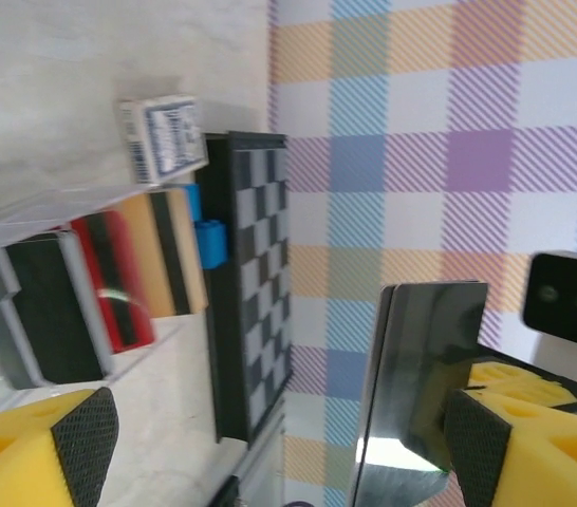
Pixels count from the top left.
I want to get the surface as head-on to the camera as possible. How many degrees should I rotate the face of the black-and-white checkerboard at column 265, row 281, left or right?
turn it left by 70 degrees
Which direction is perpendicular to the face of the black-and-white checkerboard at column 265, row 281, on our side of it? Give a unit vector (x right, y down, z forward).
[0.95, 0.04, -0.30]
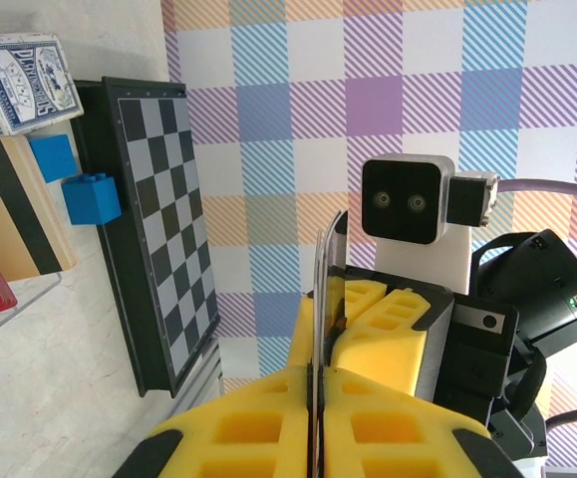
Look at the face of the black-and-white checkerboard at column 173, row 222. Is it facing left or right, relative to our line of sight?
right
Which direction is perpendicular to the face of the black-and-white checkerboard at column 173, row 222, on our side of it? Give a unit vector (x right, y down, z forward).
[0.99, -0.02, -0.17]
